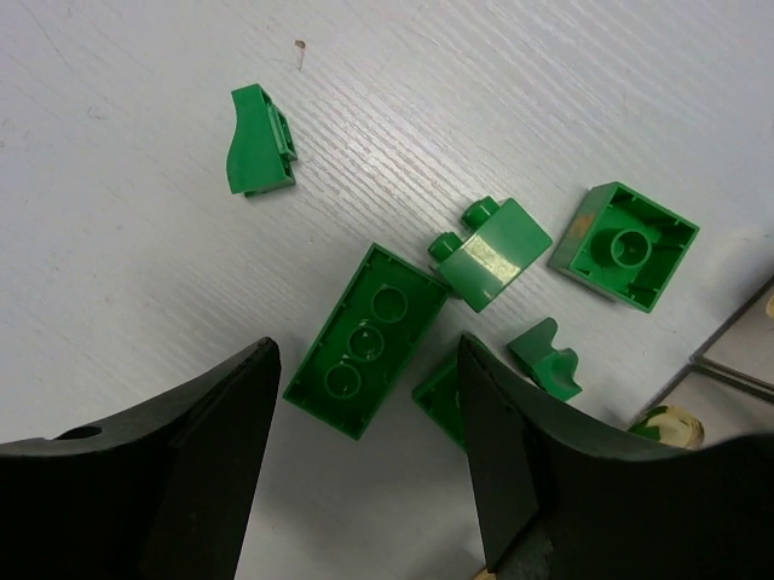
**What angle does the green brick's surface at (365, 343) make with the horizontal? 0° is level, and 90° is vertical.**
4 degrees.

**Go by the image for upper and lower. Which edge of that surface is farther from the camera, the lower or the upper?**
The lower edge.

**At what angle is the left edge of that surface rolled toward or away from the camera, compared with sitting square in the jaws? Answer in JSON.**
{"direction": "away", "degrees": 4}

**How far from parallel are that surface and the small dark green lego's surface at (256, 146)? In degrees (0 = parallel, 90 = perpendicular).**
1 degree.

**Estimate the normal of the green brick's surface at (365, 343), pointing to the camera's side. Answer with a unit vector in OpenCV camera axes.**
[-0.07, 0.11, -0.99]

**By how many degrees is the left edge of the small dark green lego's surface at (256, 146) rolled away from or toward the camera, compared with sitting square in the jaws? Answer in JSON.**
{"direction": "away", "degrees": 3}

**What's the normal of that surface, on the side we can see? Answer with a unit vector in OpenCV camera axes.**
[-0.05, 0.13, -0.99]

